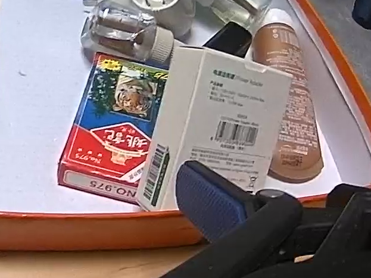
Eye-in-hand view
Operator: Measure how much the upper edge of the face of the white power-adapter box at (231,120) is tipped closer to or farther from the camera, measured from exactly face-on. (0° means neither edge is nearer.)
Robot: 15 degrees closer
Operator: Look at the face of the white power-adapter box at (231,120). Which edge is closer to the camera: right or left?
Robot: left
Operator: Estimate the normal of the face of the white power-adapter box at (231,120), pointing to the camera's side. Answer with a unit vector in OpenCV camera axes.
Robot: x=0.52, y=0.25, z=-0.82
